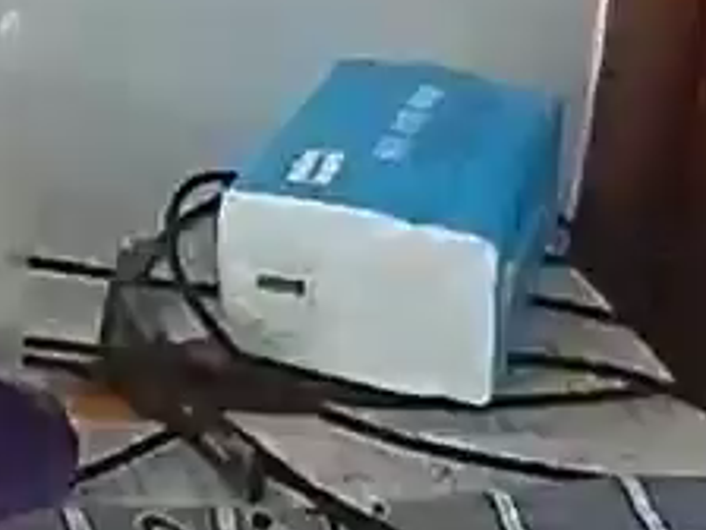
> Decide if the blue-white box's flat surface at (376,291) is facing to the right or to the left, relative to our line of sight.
To the left.
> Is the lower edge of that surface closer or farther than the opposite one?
Farther.
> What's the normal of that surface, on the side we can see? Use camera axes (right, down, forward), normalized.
x=-0.22, y=0.34, z=-0.92
